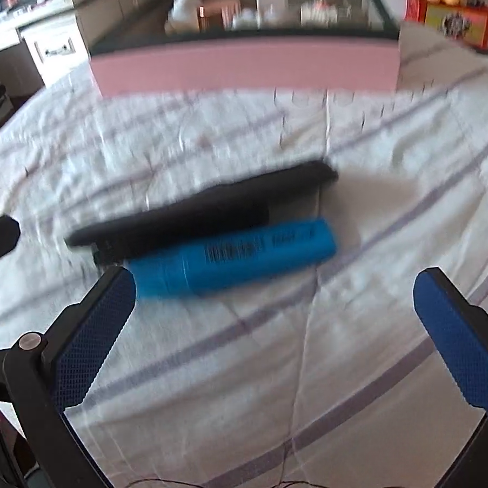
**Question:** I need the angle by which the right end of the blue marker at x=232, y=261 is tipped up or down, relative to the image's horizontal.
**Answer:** up by 14 degrees

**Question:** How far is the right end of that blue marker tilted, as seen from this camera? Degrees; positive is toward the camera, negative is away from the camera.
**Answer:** 0

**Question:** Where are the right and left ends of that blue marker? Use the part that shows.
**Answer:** x=333, y=234 and x=130, y=284

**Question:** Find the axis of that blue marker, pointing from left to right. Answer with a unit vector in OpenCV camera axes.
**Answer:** (0.97, -0.25, 0.04)

